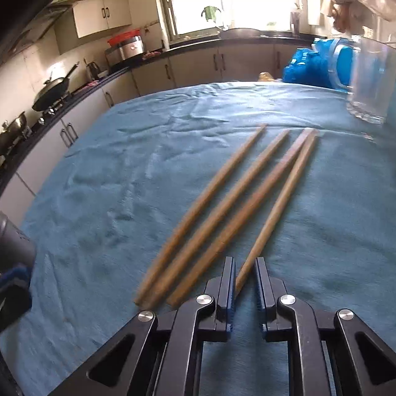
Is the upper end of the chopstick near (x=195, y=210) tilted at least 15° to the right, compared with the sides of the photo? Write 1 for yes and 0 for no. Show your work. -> Ends: upper (x=265, y=123); lower (x=134, y=302)
Result: 1
